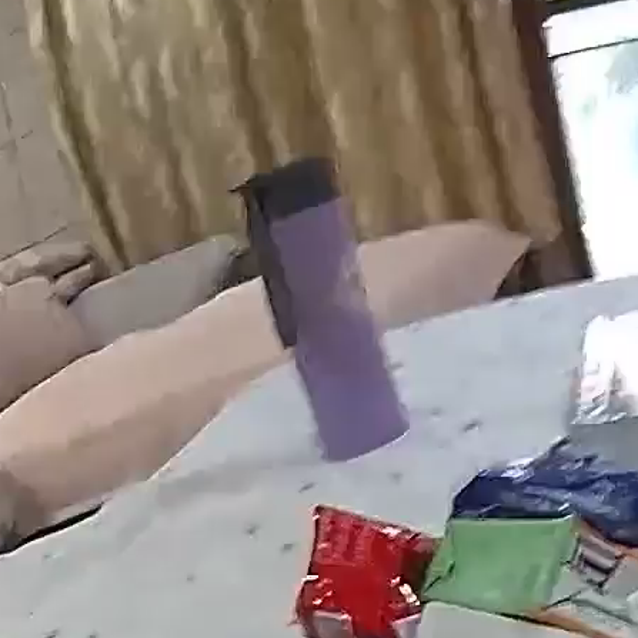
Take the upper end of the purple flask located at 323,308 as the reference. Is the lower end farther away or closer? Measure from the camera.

Farther away.

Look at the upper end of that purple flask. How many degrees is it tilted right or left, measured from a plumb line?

1 degree right.

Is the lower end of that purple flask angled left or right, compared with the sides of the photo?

Right.

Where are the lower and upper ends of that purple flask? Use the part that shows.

369,451 and 284,163

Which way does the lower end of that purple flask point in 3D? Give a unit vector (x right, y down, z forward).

x=0.31, y=0.93, z=0.17

